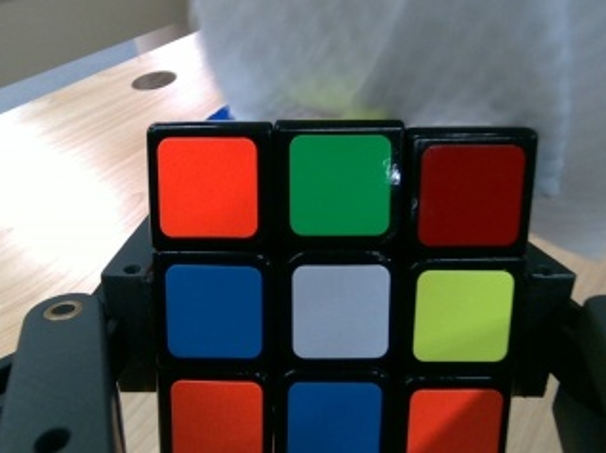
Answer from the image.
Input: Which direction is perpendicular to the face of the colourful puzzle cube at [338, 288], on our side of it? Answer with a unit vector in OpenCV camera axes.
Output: [0.02, 0.13, -0.99]
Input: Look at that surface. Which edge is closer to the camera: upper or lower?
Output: Upper
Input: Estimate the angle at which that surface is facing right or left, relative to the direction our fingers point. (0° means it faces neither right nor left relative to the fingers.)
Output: Left by 3 deg
